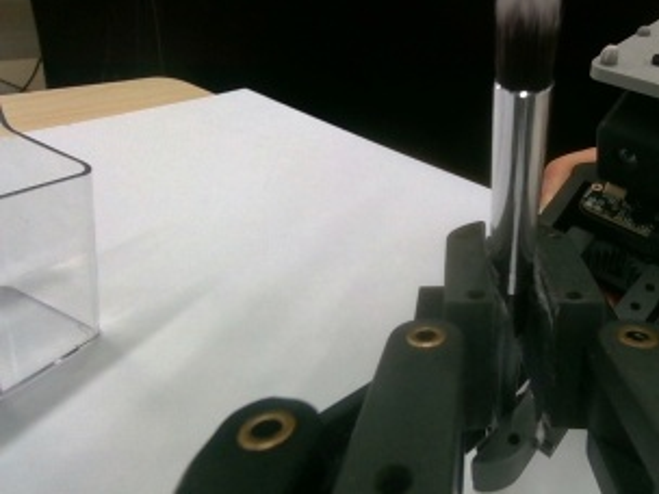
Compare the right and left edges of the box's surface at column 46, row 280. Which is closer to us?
Left.
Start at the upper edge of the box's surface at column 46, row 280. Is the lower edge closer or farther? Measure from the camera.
Farther.
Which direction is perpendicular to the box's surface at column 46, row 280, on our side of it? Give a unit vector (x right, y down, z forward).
(0.85, 0.42, -0.31)
